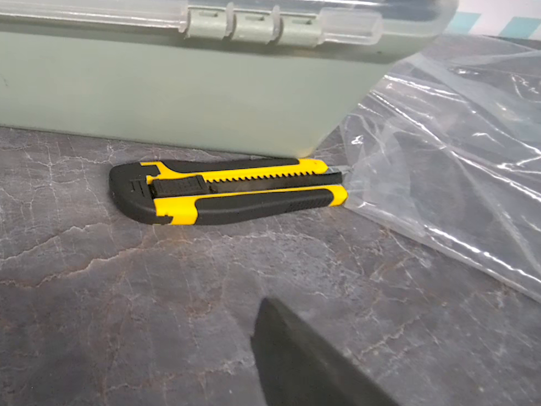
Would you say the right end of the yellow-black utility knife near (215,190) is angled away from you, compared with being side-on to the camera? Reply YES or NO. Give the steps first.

Ends: right (345,183); left (110,196)
Axis, left to right (right, down, forward): x=0.82, y=-0.09, z=0.57
Result: YES

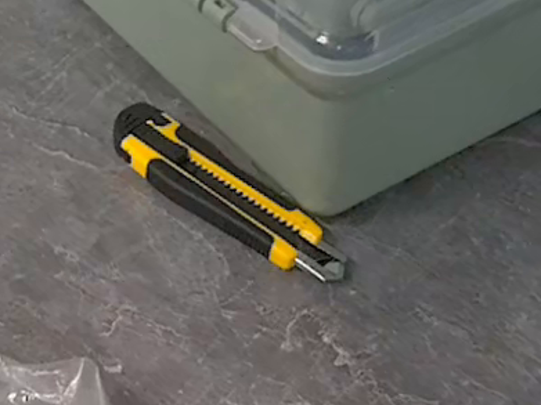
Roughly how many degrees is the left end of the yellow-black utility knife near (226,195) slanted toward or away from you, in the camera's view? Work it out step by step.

Ends: left (115,119); right (343,275)
Axis, right to left (right, down, forward): x=-0.77, y=-0.51, z=0.39
Result: 26 deg away

